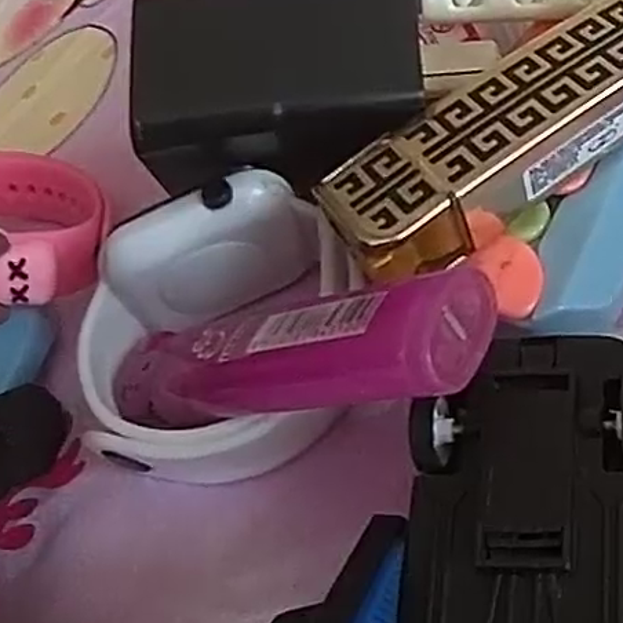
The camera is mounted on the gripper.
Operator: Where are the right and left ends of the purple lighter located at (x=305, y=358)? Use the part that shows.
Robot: (x=499, y=321) and (x=113, y=394)
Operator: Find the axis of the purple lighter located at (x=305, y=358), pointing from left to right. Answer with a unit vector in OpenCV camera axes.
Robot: [0.74, -0.16, -0.66]
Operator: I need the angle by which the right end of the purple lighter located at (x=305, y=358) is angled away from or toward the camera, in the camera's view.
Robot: 45° toward the camera
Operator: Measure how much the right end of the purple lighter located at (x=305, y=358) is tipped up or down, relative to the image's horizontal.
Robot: 11° up
